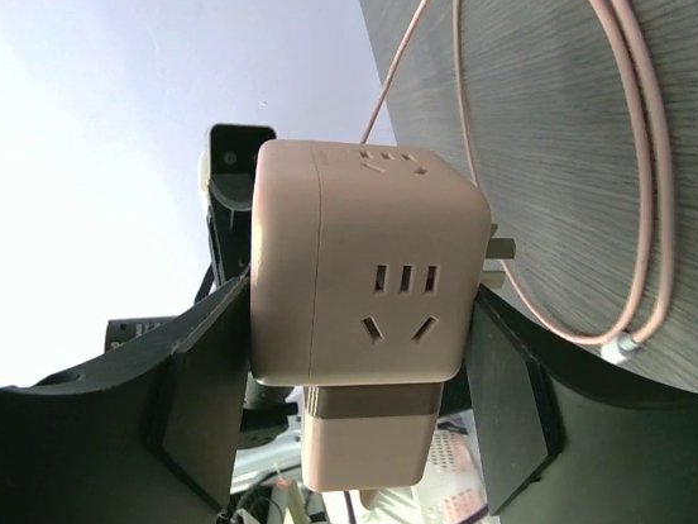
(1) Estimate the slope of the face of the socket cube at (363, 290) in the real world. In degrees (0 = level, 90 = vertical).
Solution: 88 deg.
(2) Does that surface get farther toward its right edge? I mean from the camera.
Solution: Yes.
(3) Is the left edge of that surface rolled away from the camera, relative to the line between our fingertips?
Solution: No.
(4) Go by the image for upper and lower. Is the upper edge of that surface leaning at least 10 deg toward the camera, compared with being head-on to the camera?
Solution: Yes.
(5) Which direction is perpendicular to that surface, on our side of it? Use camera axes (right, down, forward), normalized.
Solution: (0.11, 0.41, -0.90)
